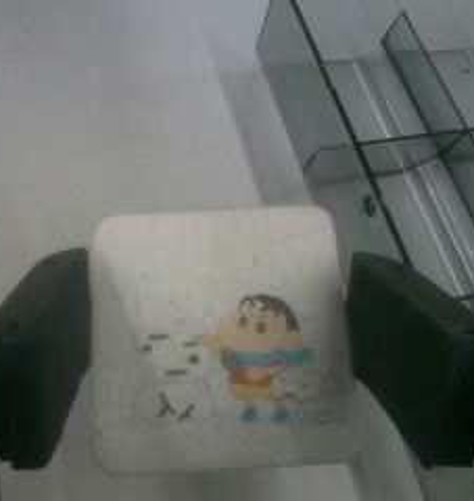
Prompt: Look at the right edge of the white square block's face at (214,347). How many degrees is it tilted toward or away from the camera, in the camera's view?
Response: away from the camera by 4 degrees

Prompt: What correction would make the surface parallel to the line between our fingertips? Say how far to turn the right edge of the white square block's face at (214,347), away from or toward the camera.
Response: turn it away from the camera by 1 degree

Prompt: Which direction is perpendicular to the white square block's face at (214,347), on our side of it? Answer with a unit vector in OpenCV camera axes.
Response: [0.12, -0.24, -0.96]

